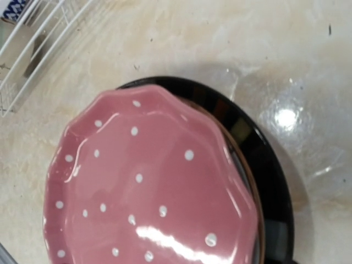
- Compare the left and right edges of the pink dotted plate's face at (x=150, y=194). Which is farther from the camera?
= The left edge
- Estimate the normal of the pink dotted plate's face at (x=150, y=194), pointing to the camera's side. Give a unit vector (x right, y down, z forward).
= x=-0.58, y=-0.13, z=-0.80
